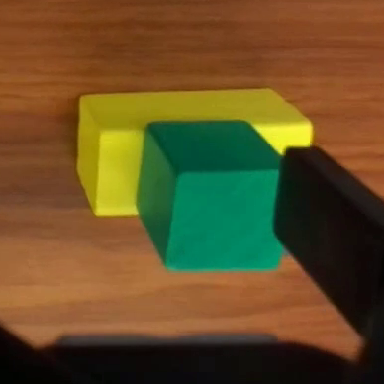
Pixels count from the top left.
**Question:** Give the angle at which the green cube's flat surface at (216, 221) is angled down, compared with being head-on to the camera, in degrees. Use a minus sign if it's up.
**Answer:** 30

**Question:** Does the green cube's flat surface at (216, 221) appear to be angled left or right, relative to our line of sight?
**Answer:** right

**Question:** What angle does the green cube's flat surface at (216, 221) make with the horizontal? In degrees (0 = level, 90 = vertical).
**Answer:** 3°

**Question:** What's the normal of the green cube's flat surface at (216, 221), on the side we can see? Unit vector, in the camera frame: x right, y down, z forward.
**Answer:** [0.28, 0.44, -0.85]

